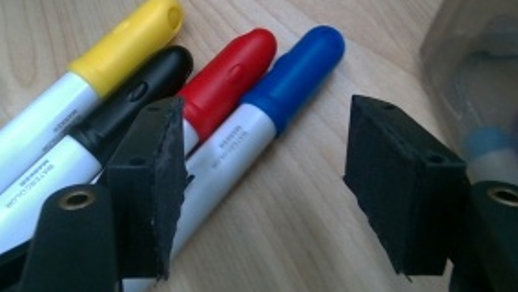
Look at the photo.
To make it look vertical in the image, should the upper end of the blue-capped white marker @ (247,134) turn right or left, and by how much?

turn it 39° left

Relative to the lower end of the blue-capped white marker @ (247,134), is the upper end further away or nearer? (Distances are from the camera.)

further away

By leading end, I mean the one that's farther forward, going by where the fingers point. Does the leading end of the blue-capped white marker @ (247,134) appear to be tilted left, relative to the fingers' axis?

no

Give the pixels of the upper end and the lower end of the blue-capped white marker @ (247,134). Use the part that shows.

(334,28) and (158,244)

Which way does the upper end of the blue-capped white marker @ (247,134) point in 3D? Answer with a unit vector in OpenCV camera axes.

(0.57, -0.73, 0.38)

